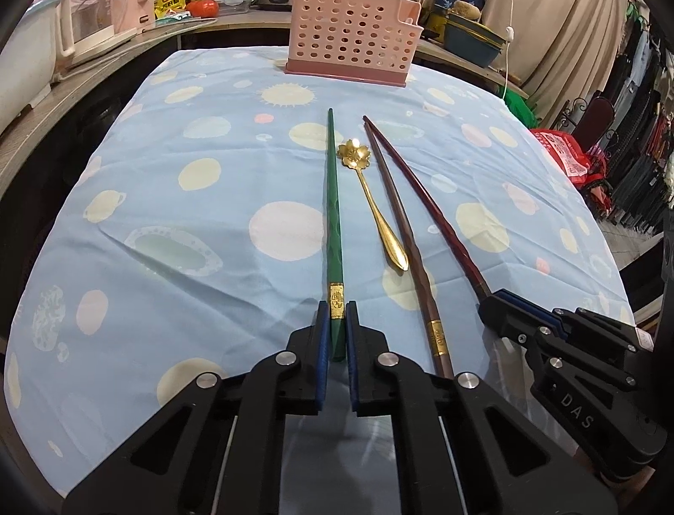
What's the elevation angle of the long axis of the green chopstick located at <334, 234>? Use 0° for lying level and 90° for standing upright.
2 degrees
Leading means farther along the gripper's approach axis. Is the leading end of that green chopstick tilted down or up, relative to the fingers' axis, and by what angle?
up by 39 degrees
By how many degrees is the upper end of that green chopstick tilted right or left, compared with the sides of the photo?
left by 2 degrees
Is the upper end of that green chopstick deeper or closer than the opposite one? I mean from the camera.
deeper
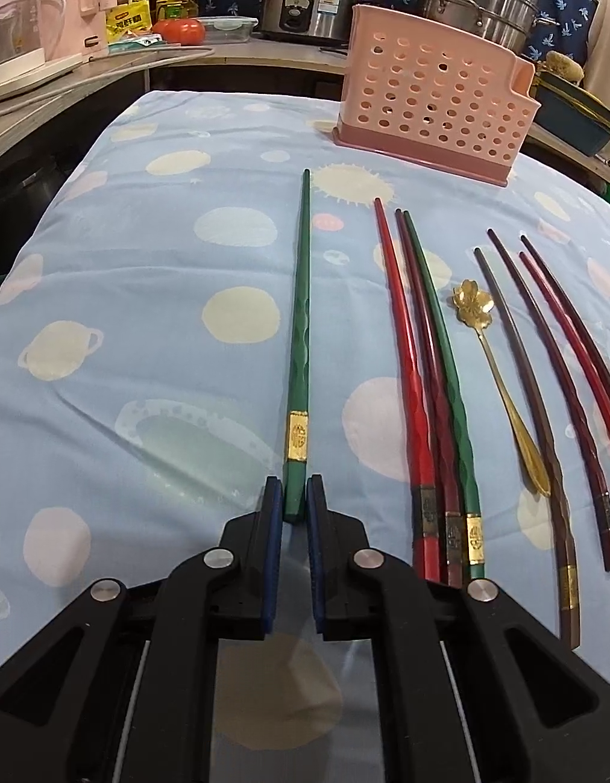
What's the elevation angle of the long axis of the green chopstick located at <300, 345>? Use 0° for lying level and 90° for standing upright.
1 degree
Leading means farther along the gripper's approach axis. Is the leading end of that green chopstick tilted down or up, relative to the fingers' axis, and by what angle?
up by 44 degrees
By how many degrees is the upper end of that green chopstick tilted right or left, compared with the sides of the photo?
right by 2 degrees
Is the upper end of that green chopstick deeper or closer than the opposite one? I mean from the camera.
deeper
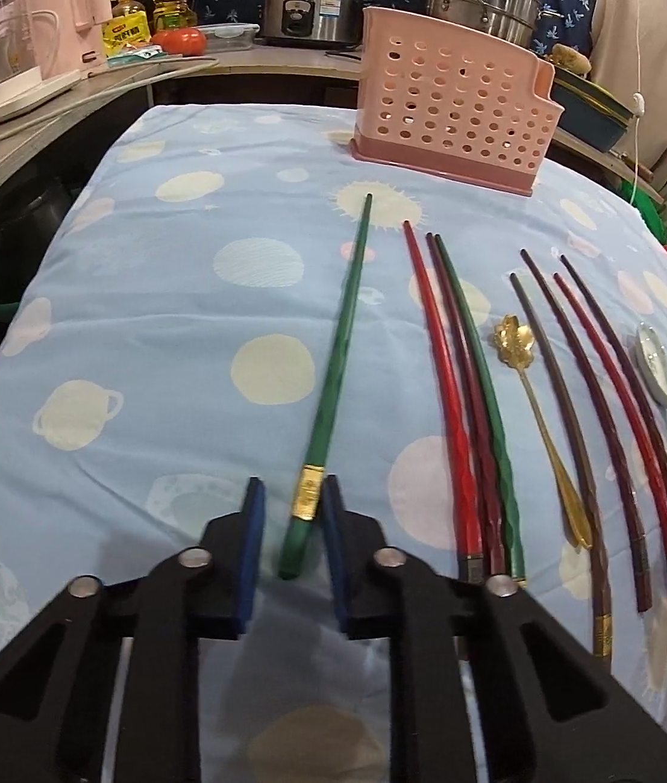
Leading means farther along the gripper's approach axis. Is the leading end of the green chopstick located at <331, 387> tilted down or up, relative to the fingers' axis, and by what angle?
up by 43 degrees
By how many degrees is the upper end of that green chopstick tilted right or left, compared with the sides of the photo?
right by 12 degrees
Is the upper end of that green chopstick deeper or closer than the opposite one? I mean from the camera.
deeper
